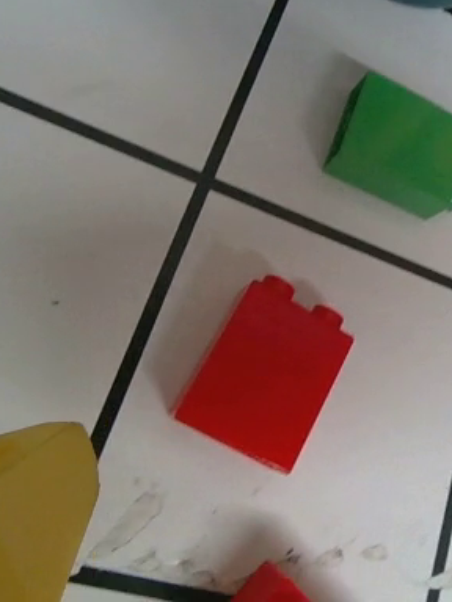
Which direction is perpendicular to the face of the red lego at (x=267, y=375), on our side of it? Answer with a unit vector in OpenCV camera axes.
[0.17, -0.15, -0.97]
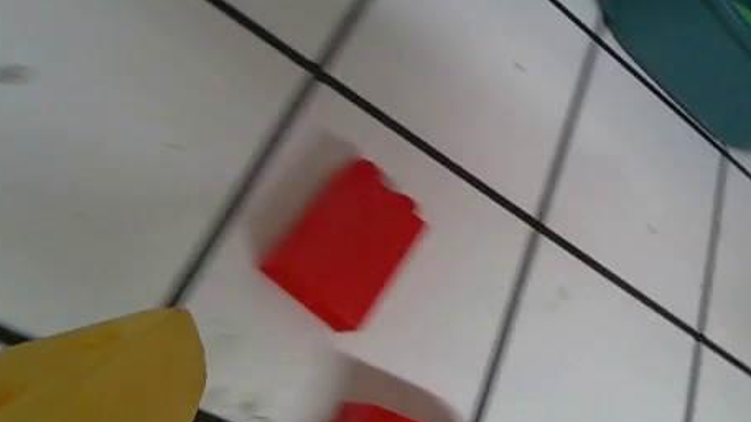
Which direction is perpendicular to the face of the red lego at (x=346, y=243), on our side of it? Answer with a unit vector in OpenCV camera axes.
[0.44, -0.18, -0.88]
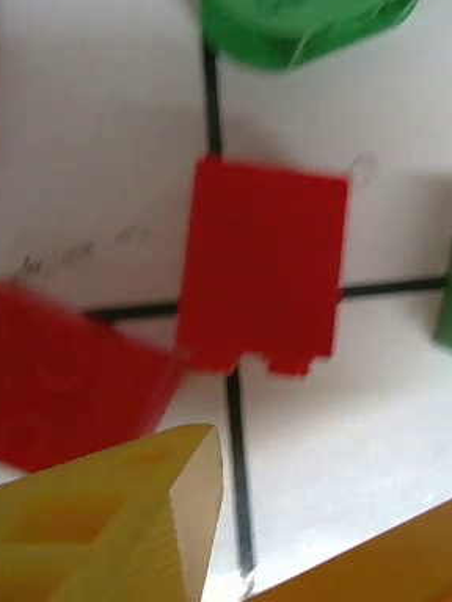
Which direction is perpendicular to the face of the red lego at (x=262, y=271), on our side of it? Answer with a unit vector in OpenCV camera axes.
[0.00, 0.07, -1.00]
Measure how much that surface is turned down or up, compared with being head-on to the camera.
Down by 2 degrees
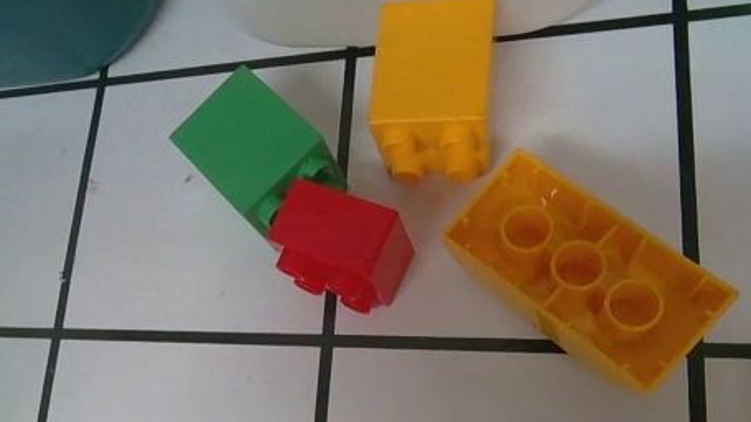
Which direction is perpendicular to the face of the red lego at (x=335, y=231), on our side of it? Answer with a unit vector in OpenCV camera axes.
[-0.20, -0.37, -0.91]
